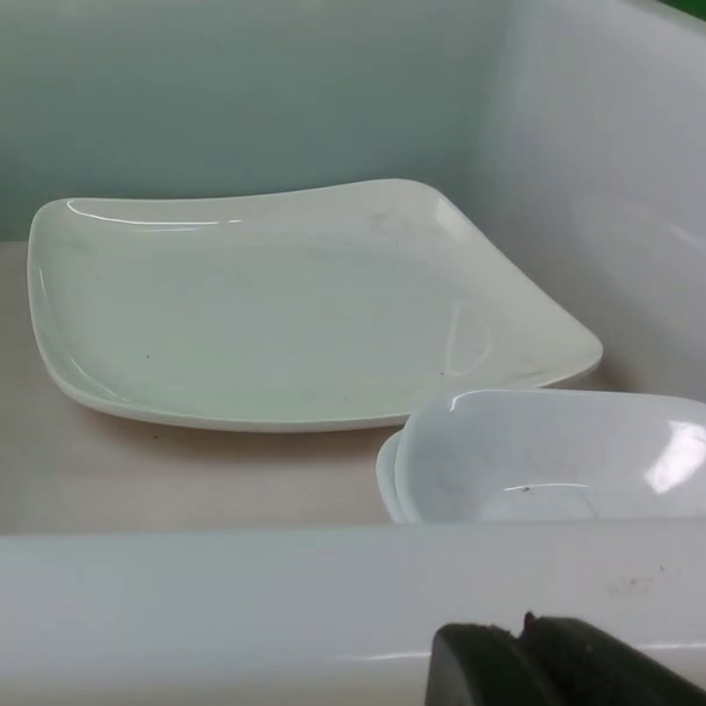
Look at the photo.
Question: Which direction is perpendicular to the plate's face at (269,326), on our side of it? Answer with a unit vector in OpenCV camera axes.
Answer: [0.09, -0.86, -0.51]

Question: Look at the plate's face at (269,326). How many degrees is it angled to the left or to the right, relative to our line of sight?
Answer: 6° right

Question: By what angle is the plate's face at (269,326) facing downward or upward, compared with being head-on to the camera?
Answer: 61° up

